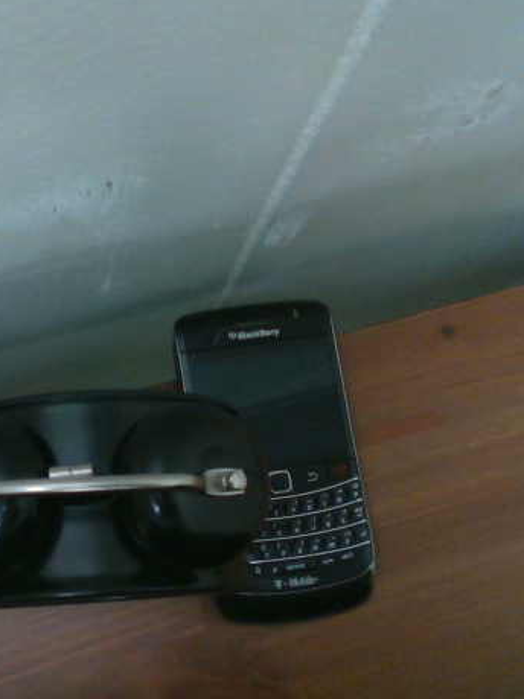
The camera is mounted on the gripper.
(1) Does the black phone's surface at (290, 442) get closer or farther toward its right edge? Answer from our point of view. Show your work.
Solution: Normal (right, down, forward): (0.15, -0.19, -0.97)
Result: farther
